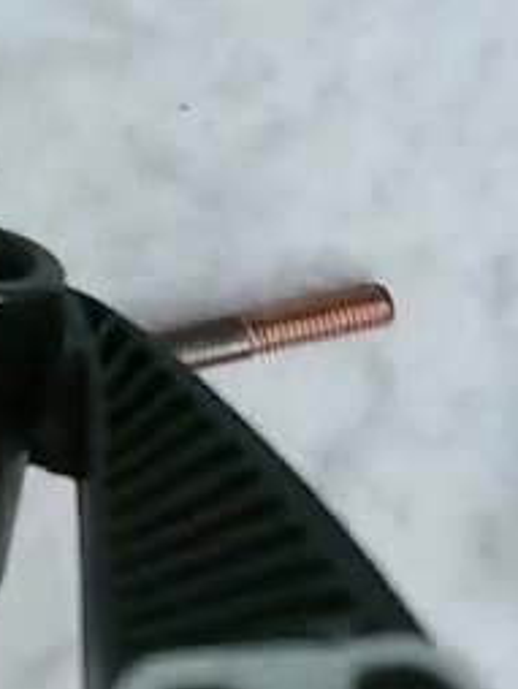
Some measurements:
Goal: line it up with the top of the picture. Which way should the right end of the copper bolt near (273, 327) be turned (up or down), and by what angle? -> turn it down by 14°
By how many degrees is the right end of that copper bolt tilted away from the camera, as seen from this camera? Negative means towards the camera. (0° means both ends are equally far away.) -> 6
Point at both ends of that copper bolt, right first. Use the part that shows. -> (392, 297) and (158, 356)
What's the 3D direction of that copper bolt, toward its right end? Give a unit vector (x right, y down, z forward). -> x=0.96, y=-0.26, z=0.09
